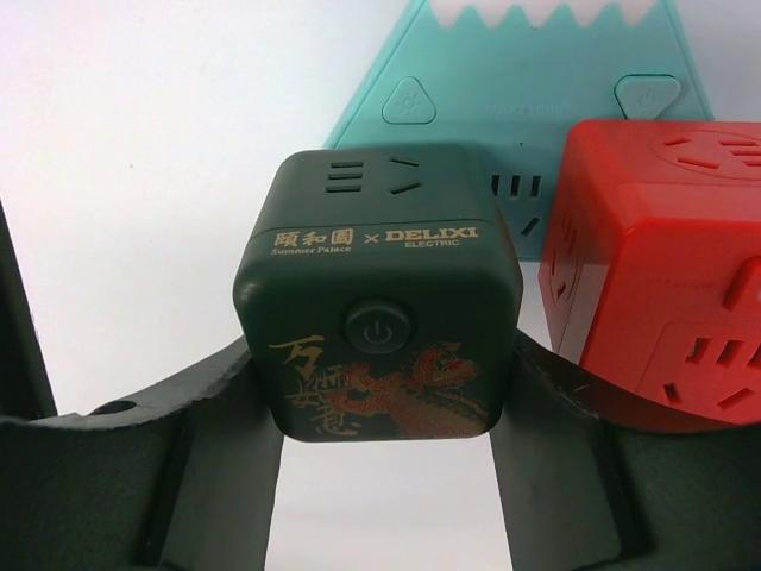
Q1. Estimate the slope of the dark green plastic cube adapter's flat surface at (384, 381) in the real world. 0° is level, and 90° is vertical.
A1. 14 degrees.

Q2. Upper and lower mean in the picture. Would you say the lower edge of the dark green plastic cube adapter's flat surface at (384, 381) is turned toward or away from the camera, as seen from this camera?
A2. Away from the camera.

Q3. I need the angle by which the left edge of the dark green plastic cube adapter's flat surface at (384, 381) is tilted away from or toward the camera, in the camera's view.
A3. 2 degrees away from the camera.

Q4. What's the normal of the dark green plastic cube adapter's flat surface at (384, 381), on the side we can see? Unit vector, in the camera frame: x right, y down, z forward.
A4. (-0.03, 0.55, -0.83)

